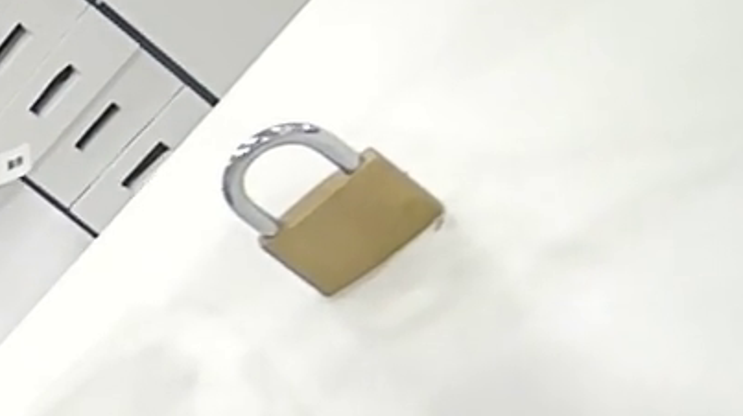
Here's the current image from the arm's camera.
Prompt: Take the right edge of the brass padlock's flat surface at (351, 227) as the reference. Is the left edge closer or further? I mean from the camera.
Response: closer

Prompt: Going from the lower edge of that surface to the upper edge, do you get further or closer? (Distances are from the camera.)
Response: closer

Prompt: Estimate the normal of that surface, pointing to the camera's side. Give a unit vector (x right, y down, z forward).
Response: [0.17, 0.41, -0.89]

